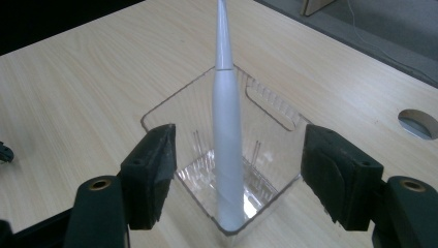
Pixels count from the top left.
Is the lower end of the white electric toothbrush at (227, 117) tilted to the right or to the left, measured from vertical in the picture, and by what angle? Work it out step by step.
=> Ends: lower (232, 230); upper (221, 0)
Result: 3° to the right
